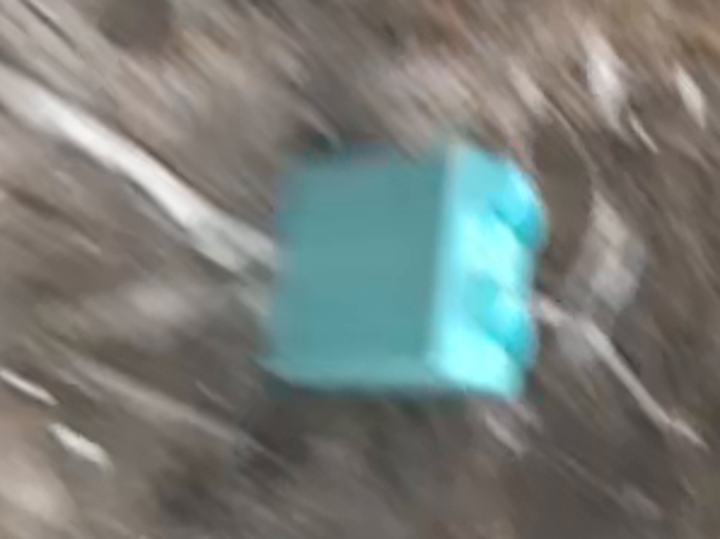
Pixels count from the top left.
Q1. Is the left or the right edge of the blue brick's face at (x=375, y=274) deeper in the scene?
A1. the left edge

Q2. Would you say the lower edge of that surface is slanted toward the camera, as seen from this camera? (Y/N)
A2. Y

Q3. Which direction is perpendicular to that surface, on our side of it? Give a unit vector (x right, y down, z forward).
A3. (-0.71, -0.19, -0.68)

